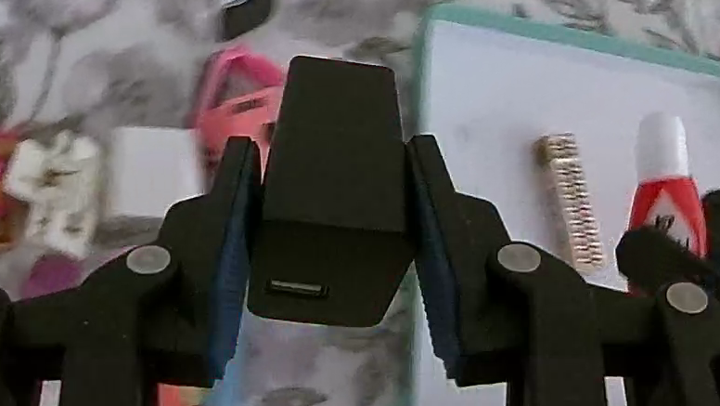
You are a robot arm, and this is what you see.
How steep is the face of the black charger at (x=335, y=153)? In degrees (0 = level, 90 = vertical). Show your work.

Normal (right, down, forward): [0.13, -0.58, -0.80]
Up: [0.25, -0.25, -0.93]
Result: 22°.

